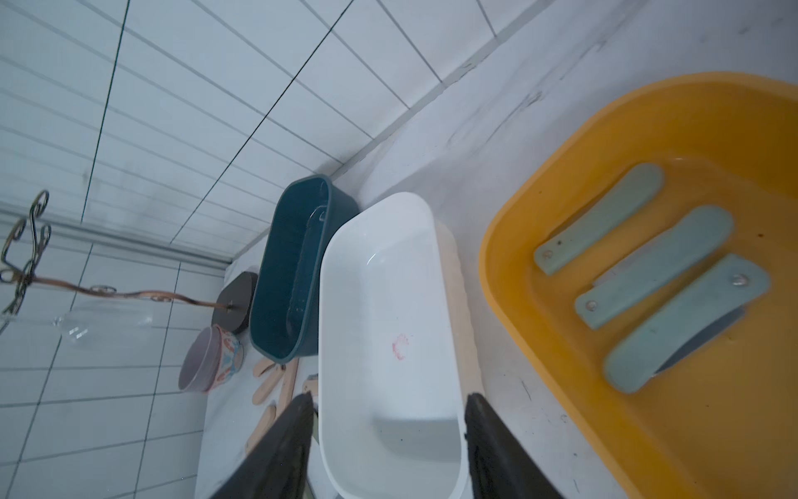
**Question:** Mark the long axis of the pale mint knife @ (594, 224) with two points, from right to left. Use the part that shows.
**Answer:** (662, 169) and (539, 267)

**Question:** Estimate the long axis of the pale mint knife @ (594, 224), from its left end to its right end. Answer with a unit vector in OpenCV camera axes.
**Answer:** x=0.67, y=-0.66, z=-0.34

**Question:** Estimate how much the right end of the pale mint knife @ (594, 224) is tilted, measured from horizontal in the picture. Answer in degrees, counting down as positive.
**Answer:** -39

